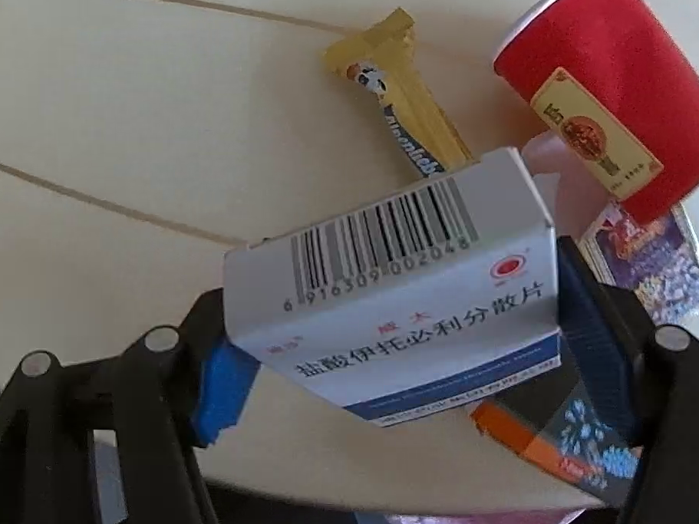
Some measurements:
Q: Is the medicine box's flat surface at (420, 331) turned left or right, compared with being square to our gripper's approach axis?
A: right
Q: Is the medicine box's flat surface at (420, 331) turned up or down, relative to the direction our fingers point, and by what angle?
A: 23° down
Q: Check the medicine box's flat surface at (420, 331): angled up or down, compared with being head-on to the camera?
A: down
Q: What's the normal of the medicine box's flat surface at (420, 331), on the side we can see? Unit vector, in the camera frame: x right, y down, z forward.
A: x=0.15, y=0.79, z=-0.59
